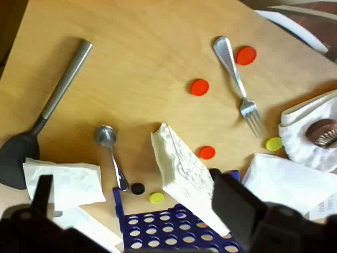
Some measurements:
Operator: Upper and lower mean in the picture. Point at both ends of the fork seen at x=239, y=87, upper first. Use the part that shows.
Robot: x=218, y=38 and x=261, y=136
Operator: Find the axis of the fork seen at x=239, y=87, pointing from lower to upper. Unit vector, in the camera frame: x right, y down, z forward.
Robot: [-0.43, -0.71, -0.55]
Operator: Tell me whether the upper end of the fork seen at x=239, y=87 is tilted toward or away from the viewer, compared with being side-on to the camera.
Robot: toward the viewer
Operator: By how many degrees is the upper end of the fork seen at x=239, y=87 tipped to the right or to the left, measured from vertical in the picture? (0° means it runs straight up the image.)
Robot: 24° to the left
